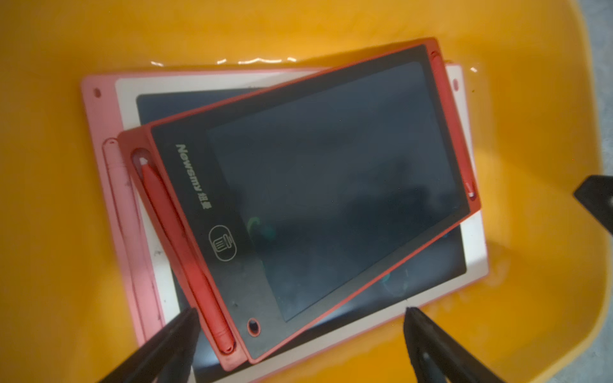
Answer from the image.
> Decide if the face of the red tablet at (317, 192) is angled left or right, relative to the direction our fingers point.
right
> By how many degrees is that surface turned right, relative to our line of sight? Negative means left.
22
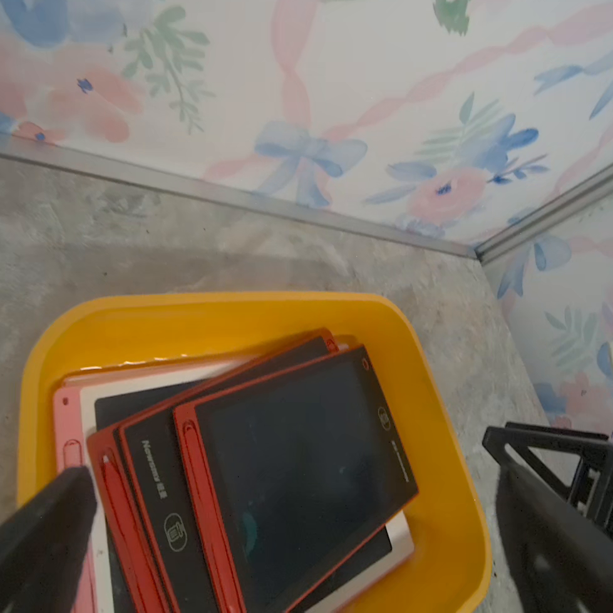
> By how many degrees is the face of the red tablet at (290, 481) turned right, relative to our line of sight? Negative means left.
35
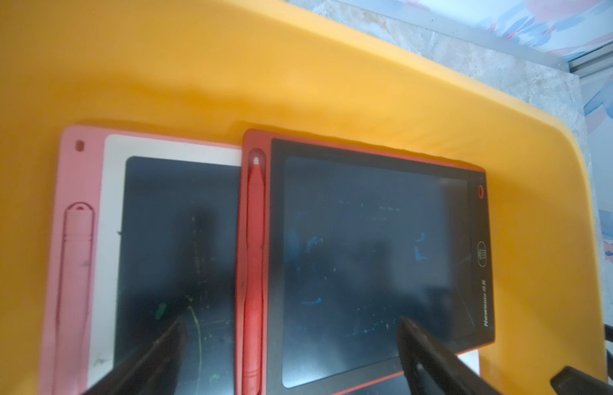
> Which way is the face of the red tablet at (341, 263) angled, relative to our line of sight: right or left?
right
